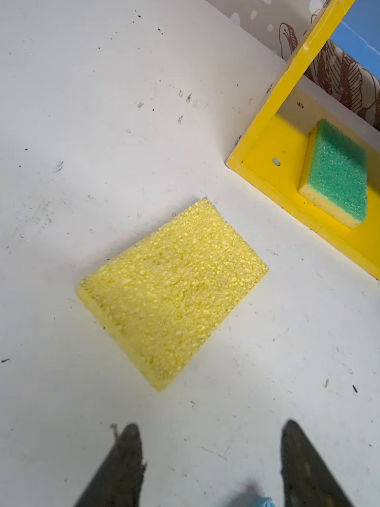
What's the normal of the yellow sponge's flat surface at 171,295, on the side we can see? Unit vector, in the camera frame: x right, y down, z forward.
x=0.39, y=-0.46, z=-0.79
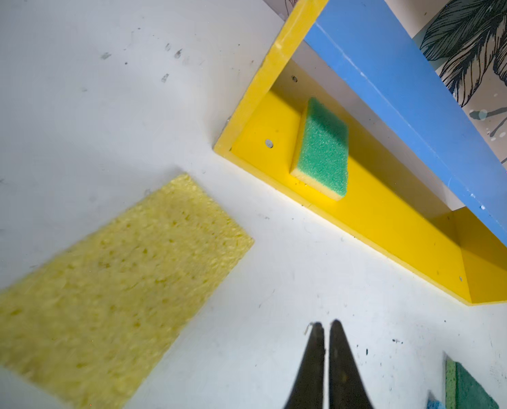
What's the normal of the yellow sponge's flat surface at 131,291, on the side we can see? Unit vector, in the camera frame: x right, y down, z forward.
x=0.42, y=-0.36, z=-0.84
